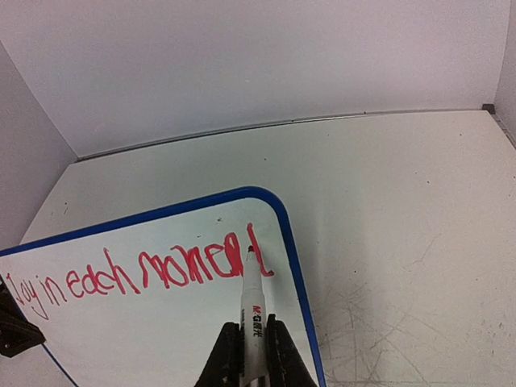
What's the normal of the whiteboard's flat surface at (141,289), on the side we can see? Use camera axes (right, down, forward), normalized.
x=-0.08, y=0.24, z=-0.97

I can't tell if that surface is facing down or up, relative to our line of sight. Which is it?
down

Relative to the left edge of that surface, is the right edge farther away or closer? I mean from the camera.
closer

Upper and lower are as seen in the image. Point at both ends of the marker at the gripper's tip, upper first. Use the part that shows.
(253,247) and (253,386)

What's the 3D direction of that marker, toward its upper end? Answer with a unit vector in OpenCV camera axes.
x=-0.02, y=-0.28, z=0.96

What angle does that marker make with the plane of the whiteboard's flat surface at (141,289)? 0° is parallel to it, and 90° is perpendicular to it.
84 deg

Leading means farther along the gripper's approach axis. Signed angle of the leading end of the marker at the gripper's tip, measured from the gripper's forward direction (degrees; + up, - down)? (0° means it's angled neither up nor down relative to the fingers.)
-10

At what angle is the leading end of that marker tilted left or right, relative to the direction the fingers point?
0 deg

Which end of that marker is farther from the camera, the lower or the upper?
the upper end

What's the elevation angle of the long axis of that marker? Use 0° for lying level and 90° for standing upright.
30 deg

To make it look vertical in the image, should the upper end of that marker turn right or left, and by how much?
0 deg

